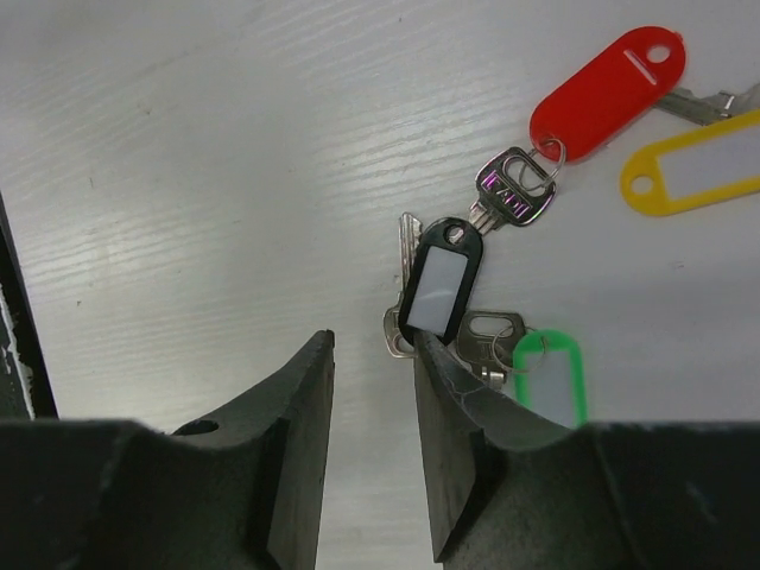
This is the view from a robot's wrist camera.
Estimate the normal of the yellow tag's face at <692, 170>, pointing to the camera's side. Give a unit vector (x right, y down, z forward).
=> [-0.34, 0.14, -0.93]
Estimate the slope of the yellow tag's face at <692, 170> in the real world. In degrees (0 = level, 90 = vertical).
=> 2°
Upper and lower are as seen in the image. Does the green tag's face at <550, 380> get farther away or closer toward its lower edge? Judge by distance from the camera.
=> Farther away
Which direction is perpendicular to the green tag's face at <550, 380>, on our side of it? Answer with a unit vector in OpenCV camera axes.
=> [-0.29, 0.13, -0.95]
